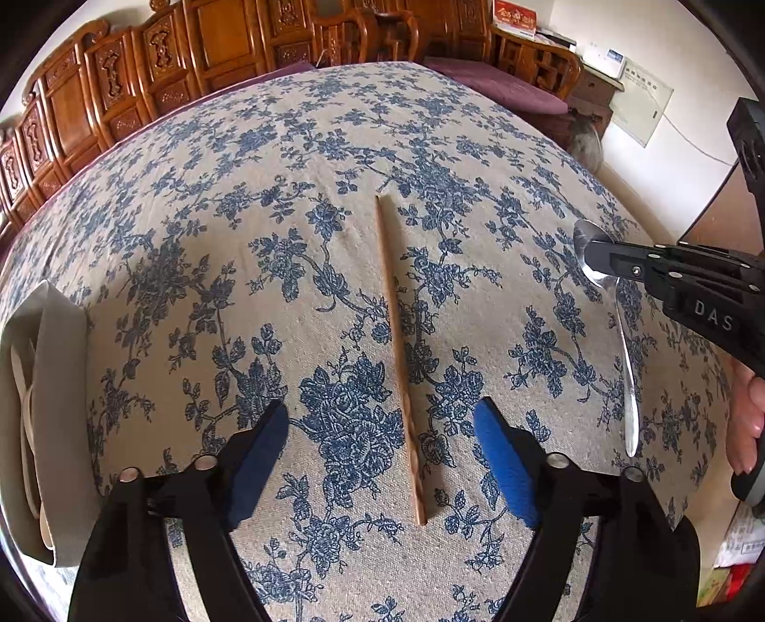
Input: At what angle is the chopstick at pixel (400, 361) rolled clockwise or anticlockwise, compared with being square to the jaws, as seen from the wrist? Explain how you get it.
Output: Ends: upper (376, 196); lower (421, 525)
Axis, lower to upper (right, down, forward): (-0.11, -0.87, 0.48)
Fingers: (-0.01, -0.22, 0.98)
Result: 8 deg anticlockwise
